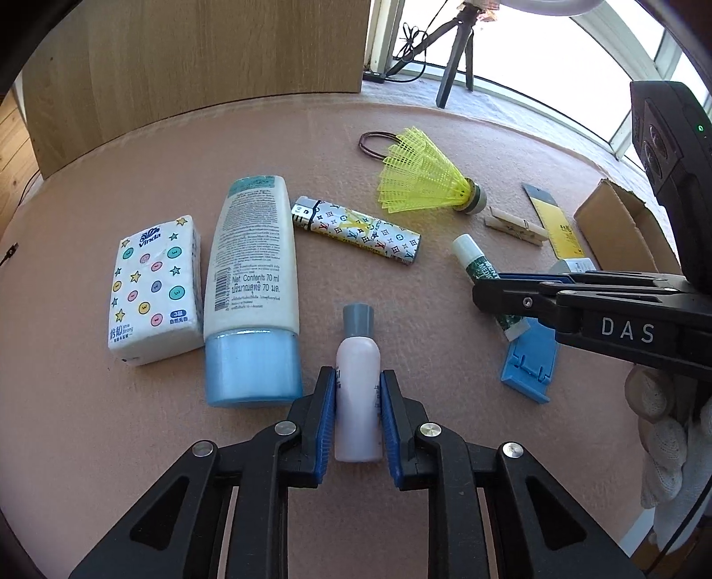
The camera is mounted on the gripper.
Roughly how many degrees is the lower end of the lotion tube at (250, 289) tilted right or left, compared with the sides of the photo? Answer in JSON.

{"direction": "left", "degrees": 1}

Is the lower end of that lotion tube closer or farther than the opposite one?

Closer

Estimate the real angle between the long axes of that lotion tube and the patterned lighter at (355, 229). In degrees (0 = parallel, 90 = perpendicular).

60°

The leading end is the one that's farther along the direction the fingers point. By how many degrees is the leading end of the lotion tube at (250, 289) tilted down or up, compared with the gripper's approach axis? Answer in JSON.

{"direction": "up", "degrees": 49}

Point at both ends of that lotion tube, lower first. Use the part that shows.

(256, 405) and (258, 174)

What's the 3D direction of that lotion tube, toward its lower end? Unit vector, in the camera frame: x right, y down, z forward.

[0.18, 0.86, -0.48]

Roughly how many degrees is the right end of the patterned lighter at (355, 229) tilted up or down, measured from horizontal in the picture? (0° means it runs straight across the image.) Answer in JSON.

{"direction": "down", "degrees": 19}

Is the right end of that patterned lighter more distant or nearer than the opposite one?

Nearer

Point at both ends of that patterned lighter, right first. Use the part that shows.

(418, 251) and (291, 208)

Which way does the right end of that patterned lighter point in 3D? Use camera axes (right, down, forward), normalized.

[0.94, 0.35, -0.07]

